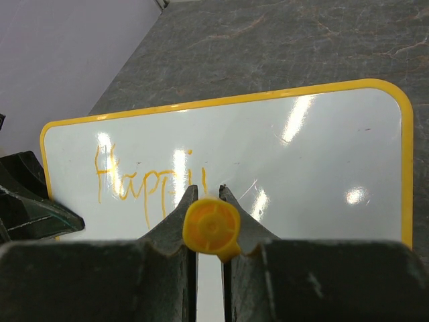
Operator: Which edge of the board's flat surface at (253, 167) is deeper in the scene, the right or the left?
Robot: left
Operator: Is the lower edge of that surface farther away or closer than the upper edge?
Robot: farther away
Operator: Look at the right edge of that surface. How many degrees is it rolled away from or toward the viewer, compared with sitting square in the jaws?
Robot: toward by 25°
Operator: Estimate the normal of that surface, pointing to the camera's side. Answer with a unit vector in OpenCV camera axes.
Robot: [-0.41, 0.14, -0.90]
